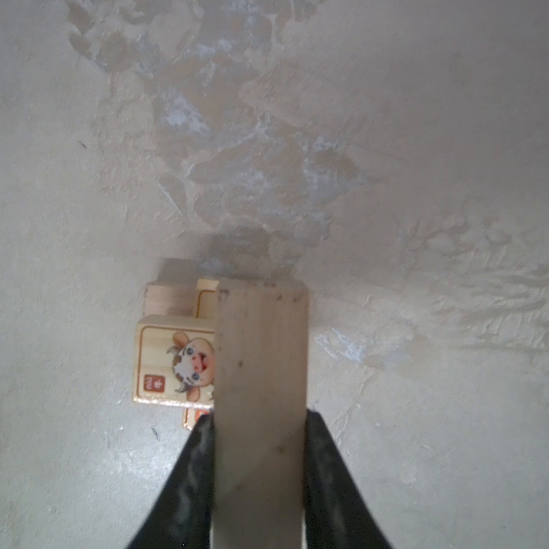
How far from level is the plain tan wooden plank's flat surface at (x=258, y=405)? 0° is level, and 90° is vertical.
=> 5°
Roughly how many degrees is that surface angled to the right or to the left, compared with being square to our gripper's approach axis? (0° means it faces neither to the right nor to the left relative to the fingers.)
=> 0°
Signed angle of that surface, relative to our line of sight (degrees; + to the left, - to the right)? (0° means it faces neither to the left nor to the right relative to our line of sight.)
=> -1
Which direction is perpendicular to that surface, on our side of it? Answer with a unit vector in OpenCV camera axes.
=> [0.06, 0.02, -1.00]
